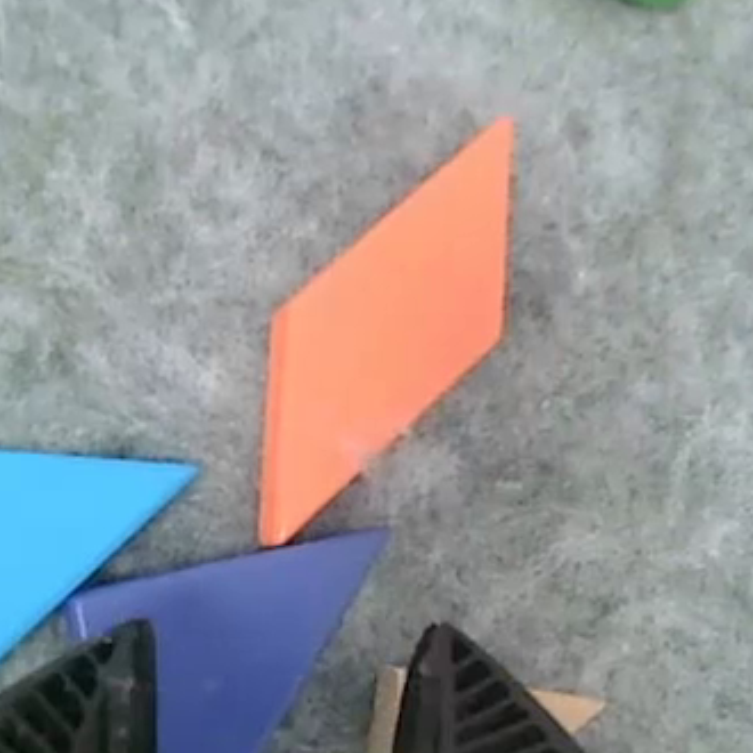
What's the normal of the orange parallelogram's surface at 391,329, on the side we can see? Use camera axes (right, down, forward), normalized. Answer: [0.37, -0.15, -0.92]
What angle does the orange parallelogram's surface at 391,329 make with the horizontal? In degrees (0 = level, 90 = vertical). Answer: 2°.
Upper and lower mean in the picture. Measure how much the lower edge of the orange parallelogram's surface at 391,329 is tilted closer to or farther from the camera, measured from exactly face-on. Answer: 12° closer.
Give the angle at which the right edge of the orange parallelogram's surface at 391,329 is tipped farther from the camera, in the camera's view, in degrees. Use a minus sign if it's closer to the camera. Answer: 23
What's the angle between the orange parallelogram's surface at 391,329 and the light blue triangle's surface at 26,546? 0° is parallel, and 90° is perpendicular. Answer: 3°.
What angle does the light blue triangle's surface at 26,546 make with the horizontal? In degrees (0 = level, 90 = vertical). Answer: 2°.
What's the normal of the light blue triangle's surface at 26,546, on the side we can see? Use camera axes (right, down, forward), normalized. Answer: [0.40, -0.12, -0.91]
